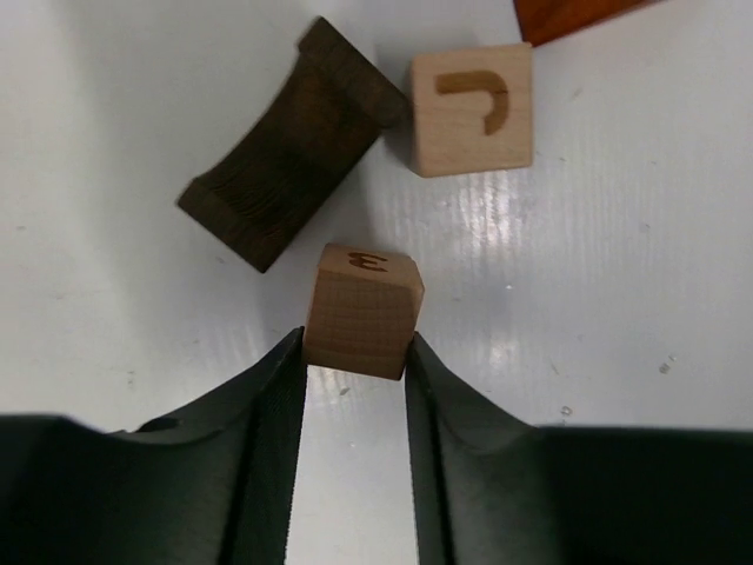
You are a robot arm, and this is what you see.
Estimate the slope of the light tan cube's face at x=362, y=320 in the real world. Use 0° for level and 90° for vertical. 3°
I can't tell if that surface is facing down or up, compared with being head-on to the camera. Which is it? down
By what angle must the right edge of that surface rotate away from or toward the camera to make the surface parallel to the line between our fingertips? turn it 1° toward the camera
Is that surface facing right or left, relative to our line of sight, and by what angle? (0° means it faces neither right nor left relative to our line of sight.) 2° left
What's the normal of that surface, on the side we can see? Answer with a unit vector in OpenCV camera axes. [0.00, 0.25, -0.97]
